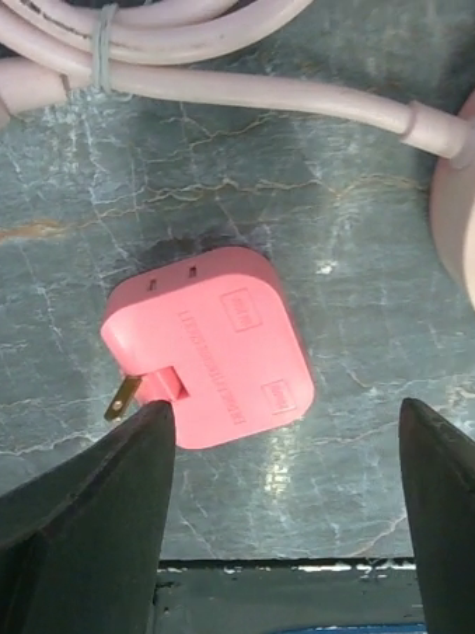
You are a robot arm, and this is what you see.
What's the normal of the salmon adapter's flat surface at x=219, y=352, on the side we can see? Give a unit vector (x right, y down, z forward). (0.08, 0.57, -0.82)
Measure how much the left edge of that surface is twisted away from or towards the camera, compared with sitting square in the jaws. Towards by 8°
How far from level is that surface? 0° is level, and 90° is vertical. 1°
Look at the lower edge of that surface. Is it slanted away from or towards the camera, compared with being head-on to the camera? Away
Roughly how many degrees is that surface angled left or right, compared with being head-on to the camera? Right by 4°
